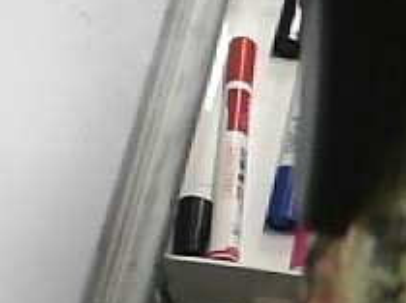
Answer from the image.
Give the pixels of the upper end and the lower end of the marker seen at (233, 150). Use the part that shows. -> (243, 37) and (224, 259)
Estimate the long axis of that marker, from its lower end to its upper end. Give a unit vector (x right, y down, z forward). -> [0.10, -0.81, 0.58]
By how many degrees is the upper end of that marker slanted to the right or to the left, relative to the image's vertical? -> 5° to the right
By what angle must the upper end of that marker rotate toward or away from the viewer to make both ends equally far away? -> turn it 37° toward the viewer
